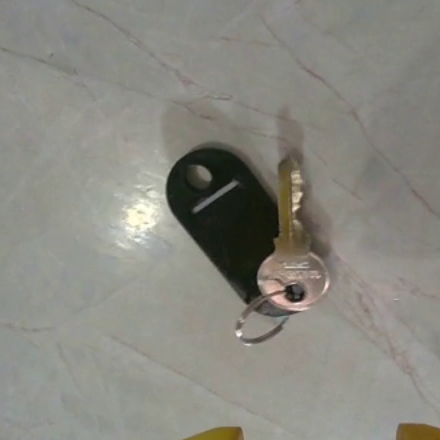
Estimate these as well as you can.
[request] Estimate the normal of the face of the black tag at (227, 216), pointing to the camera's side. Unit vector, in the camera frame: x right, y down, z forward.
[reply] [-0.27, 0.34, -0.90]
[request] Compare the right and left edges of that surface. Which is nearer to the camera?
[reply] right
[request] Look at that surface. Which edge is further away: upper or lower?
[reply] lower
